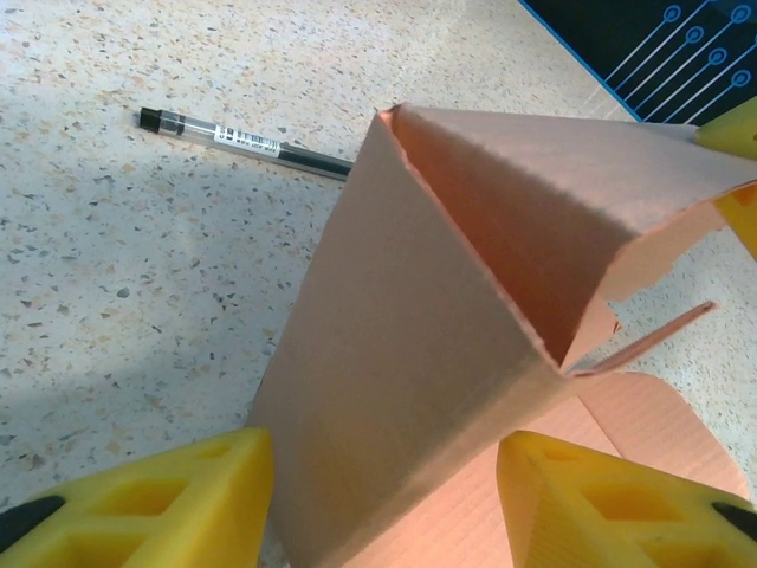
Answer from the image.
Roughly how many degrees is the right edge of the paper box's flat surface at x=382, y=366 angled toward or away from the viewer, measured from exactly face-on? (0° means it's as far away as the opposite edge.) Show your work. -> Normal (right, down, forward): x=-0.78, y=0.12, z=-0.62
Result: toward by 53°
